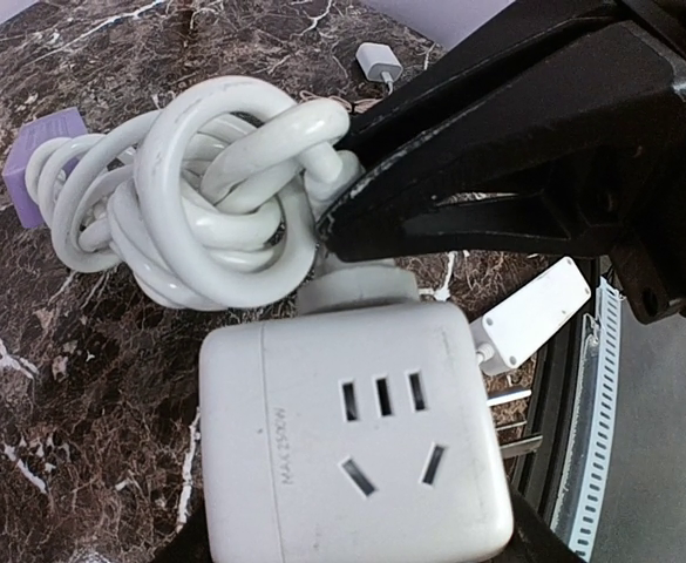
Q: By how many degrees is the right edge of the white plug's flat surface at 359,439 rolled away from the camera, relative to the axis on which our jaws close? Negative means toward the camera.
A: 3
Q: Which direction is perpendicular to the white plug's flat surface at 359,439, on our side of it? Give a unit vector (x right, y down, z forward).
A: (-0.02, -0.49, -0.87)
